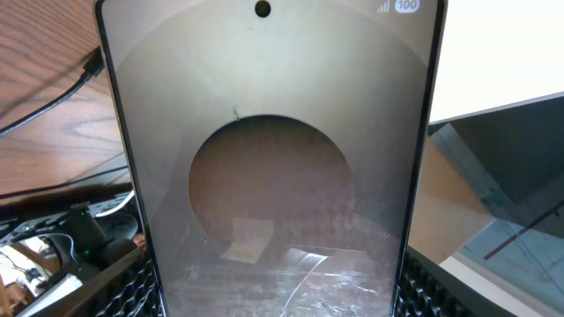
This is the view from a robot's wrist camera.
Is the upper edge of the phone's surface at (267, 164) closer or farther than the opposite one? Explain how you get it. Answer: Normal (right, down, forward): [-0.04, 0.34, -0.94]
Result: closer
